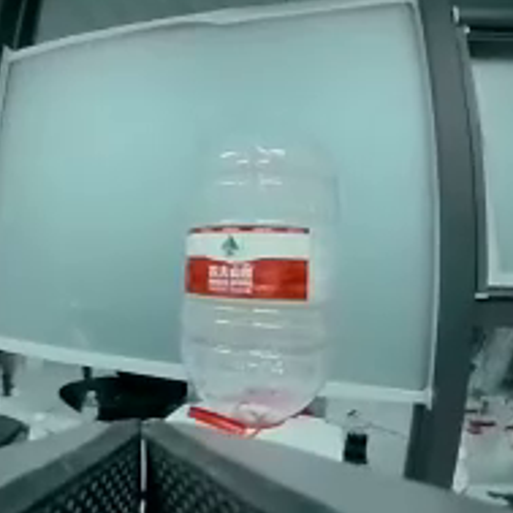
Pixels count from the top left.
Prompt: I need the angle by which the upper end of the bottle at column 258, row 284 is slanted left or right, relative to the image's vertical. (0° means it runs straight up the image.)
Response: 2 degrees right.

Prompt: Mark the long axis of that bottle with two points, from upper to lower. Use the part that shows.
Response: column 259, row 142 and column 251, row 432

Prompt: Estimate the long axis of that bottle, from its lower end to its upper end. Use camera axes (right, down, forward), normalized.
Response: x=0.02, y=-1.00, z=-0.02

